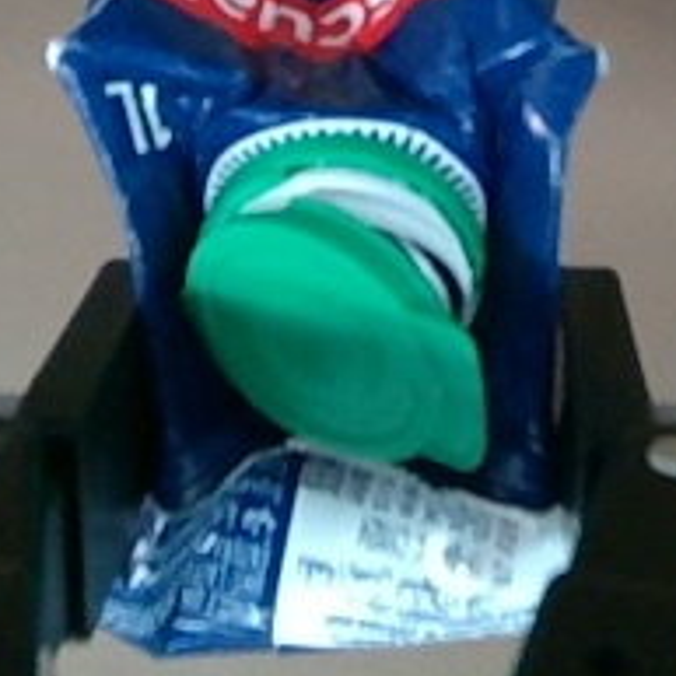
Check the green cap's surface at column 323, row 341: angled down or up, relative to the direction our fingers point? Down
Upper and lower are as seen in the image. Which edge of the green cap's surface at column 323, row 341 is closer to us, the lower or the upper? The upper edge
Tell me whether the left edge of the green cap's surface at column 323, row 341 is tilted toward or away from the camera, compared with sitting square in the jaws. Away from the camera
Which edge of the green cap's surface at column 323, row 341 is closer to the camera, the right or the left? The right edge
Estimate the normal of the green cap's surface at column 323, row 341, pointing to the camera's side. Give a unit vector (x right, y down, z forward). [-0.30, 0.62, -0.72]
